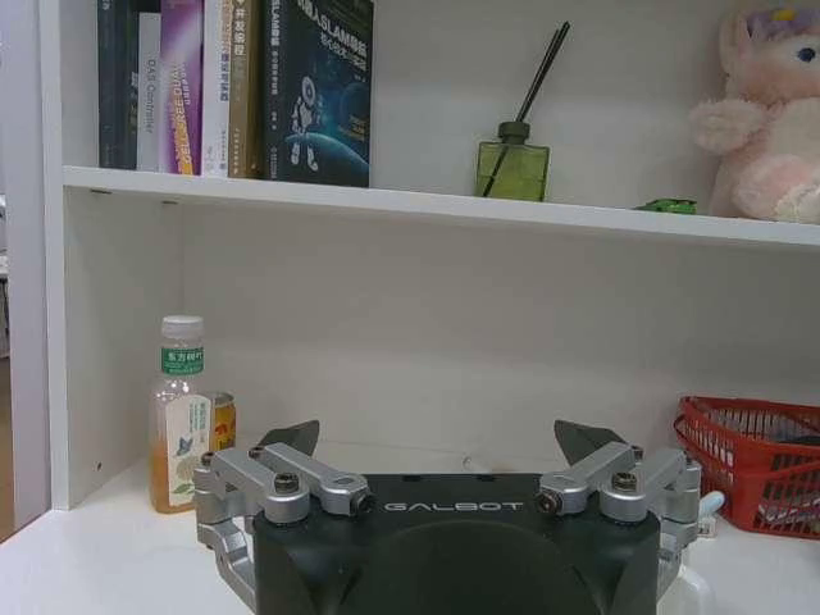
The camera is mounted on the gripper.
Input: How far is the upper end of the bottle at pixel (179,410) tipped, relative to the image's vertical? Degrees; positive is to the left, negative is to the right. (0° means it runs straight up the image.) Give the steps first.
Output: Ends: upper (185,315); lower (173,512)
Result: -4
